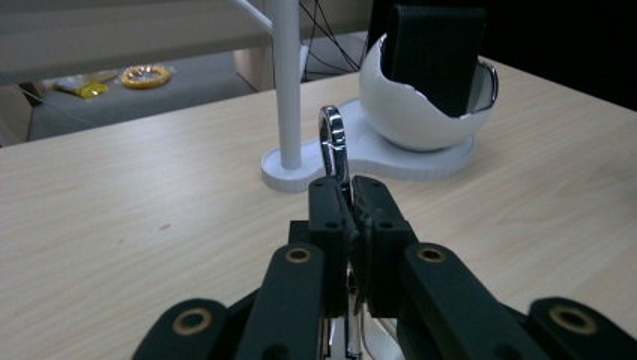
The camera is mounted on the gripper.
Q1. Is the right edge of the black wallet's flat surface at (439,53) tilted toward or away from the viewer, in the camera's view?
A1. away

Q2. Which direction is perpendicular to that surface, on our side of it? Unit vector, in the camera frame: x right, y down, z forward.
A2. [0.28, 0.39, -0.88]

